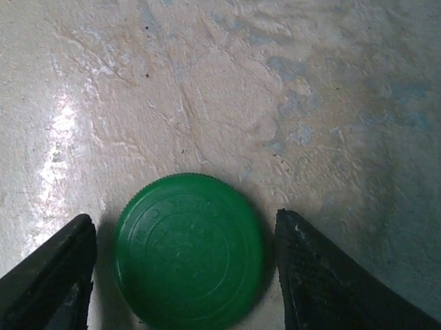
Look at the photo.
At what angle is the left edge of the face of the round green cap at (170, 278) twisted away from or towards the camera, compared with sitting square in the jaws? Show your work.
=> Normal (right, down, forward): (0.04, -0.02, -1.00)
Line between the fingertips: (1.00, -0.02, 0.09)
Result: 3 deg away
